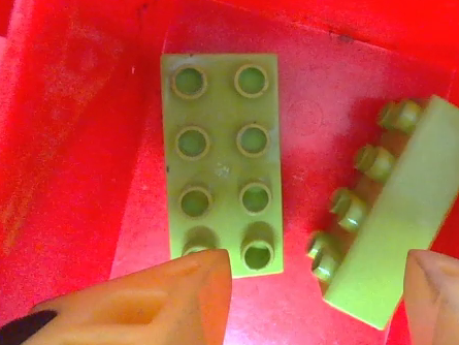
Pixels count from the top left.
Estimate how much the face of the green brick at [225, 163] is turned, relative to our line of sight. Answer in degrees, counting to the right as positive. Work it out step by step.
Normal (right, down, forward): (-0.02, 0.19, -0.98)
Result: -2
